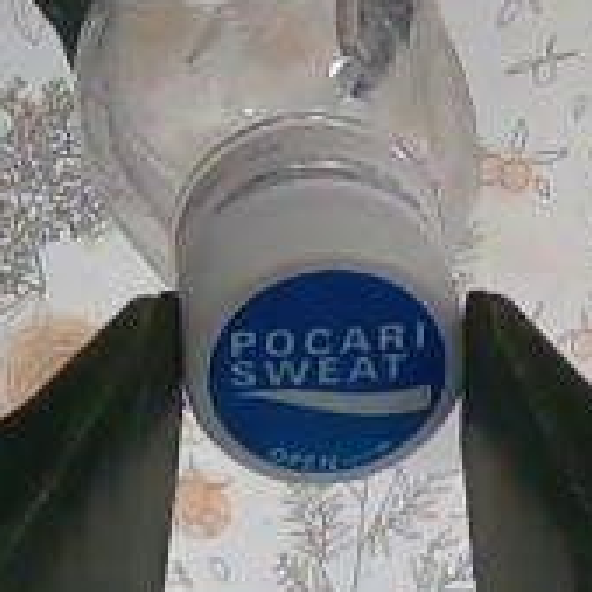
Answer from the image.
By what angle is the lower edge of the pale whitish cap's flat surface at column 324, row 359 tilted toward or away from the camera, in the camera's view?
24° away from the camera
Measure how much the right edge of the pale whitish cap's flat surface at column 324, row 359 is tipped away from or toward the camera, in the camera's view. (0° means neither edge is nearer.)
6° away from the camera
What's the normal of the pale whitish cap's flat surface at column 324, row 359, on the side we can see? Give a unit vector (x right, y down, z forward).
[0.08, 0.36, -0.93]
